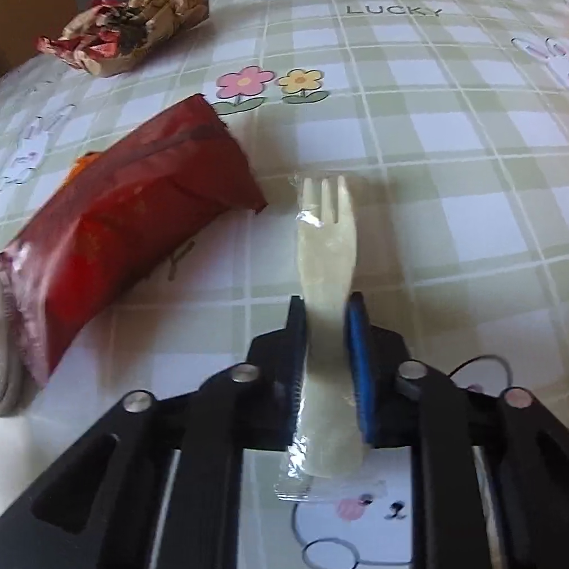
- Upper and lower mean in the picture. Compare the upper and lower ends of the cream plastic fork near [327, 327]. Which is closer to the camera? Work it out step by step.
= Ends: upper [325, 176]; lower [327, 476]
Axis, lower to upper (right, down, forward): [0.04, -0.94, 0.33]
Result: The lower end.
